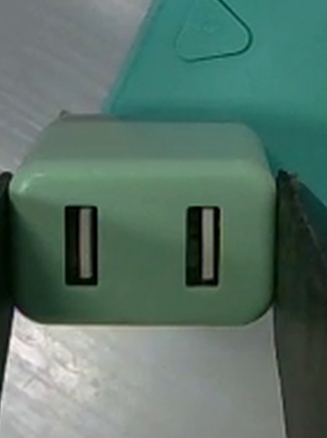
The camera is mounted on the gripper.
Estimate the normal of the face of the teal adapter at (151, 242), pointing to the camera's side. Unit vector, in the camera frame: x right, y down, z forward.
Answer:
x=-0.01, y=0.27, z=-0.96
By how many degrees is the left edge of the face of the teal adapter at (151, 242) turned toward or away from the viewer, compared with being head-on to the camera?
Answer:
away from the viewer by 1°
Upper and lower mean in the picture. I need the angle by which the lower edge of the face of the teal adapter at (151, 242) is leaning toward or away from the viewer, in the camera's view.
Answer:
away from the viewer by 17°
